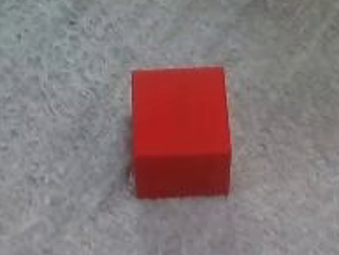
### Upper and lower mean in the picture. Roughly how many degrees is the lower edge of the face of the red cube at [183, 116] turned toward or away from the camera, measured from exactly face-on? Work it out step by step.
Normal (right, down, forward): (-0.04, -0.47, -0.88)
Result: 28 degrees toward

